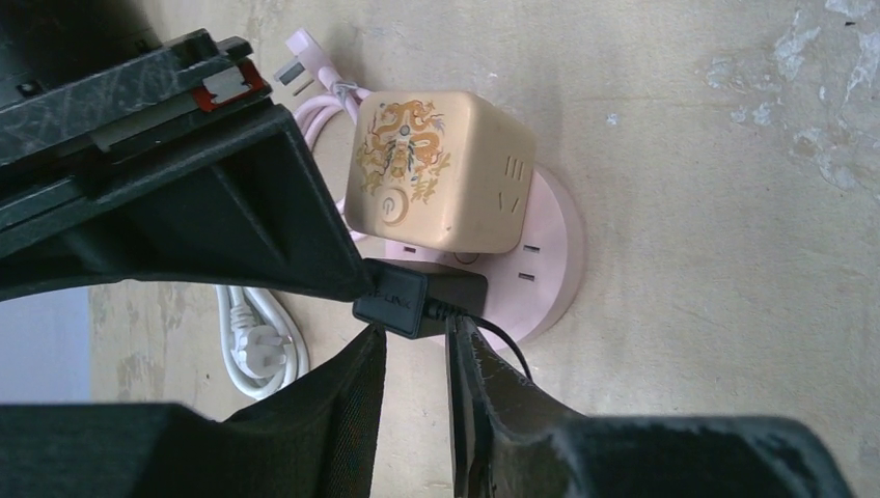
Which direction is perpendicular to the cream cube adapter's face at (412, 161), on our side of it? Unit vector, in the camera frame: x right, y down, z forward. x=-0.54, y=-0.04, z=-0.84
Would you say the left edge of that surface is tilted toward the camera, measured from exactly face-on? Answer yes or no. no
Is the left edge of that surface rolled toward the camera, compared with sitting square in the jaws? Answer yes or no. no
